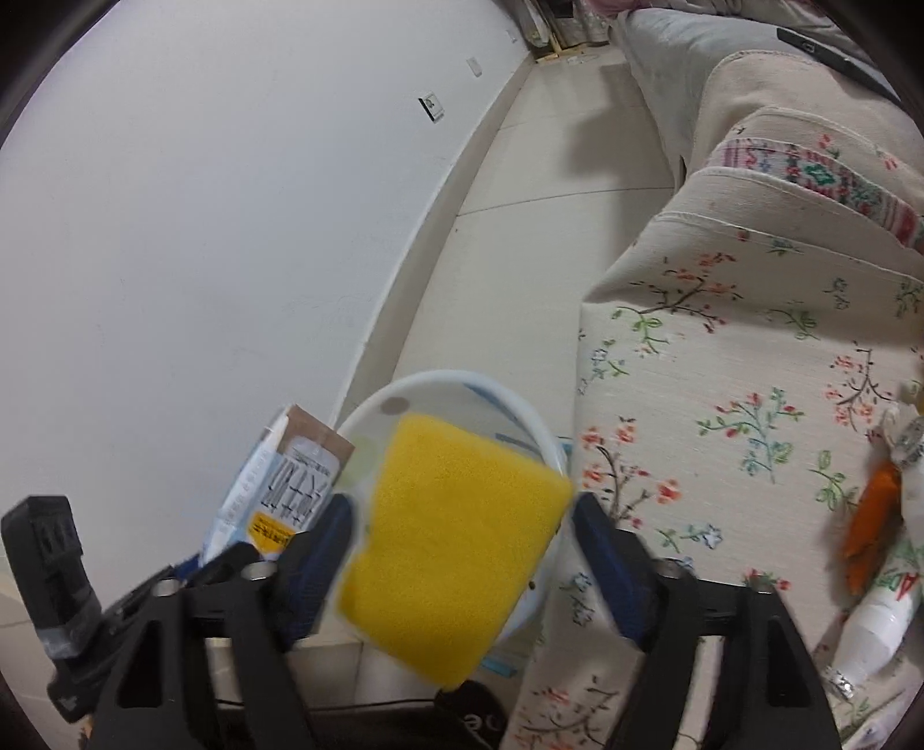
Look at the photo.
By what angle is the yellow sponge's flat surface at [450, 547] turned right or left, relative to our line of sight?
15 degrees left.

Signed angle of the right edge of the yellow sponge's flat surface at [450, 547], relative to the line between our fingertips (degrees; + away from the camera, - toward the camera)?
-13

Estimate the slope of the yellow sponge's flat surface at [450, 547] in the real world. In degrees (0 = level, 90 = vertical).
20 degrees.

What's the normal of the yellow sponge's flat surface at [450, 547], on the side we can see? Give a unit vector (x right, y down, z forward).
(-0.22, -0.26, -0.94)

